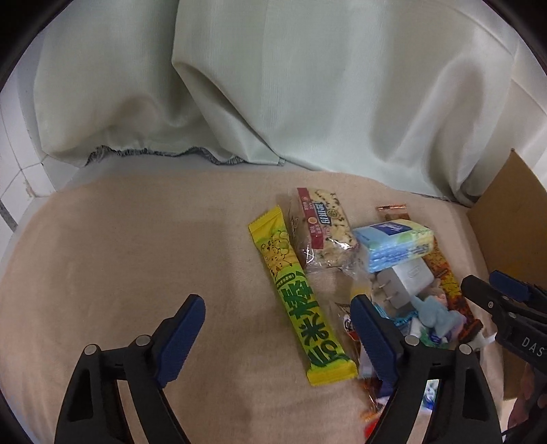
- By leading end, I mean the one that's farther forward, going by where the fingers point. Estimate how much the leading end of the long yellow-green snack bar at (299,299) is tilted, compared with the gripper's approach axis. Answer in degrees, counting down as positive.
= -39
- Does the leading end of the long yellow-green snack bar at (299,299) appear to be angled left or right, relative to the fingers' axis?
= Left.
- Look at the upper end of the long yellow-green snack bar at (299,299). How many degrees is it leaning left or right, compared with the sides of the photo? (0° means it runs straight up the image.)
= 24° left.
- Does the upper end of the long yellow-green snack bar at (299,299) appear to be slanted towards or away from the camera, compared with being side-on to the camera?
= Away.
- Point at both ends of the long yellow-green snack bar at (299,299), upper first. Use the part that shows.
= (260,212) and (338,385)
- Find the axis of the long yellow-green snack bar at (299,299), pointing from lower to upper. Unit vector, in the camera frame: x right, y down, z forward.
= (-0.34, -0.71, 0.61)
